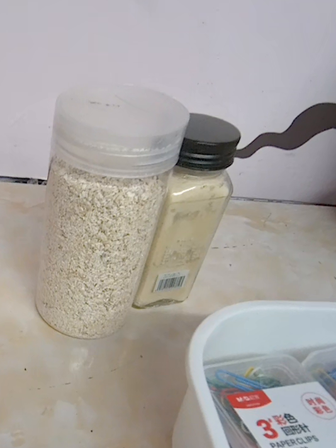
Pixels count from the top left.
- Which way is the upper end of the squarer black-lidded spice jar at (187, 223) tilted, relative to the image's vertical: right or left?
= Right.
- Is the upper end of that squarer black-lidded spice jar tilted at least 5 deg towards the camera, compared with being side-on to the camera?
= Yes.
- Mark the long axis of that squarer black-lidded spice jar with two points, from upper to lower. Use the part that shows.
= (220, 117) and (158, 315)
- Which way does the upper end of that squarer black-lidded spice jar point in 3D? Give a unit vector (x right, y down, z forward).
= (0.21, -0.87, -0.45)
